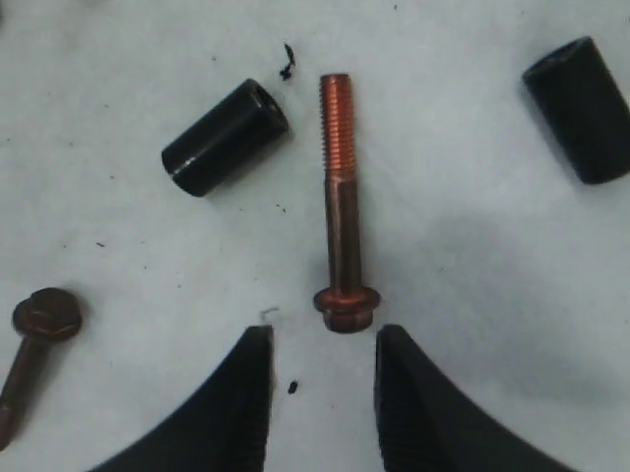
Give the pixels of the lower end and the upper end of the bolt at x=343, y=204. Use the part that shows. x=349, y=333 and x=336, y=73
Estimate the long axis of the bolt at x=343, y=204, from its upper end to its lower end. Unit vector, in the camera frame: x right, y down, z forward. x=0.06, y=0.97, z=0.23
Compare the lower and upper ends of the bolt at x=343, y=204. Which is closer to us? upper
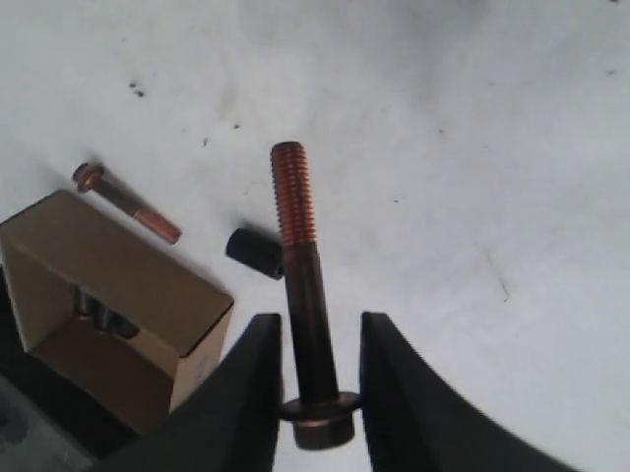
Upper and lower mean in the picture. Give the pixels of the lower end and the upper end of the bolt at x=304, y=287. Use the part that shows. x=325, y=448 and x=286, y=142
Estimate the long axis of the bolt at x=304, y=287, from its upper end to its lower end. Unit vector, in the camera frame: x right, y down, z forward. x=0.13, y=0.98, z=-0.18
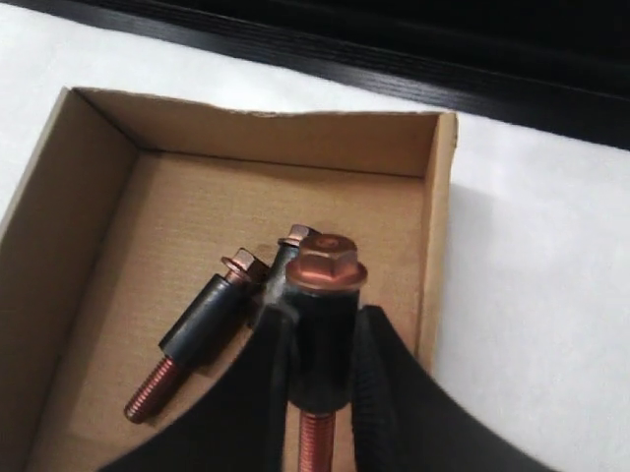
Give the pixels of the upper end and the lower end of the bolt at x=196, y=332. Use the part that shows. x=253, y=255 and x=131, y=422
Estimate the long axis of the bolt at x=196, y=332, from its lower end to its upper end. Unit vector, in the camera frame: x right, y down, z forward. x=0.57, y=-0.81, z=0.13
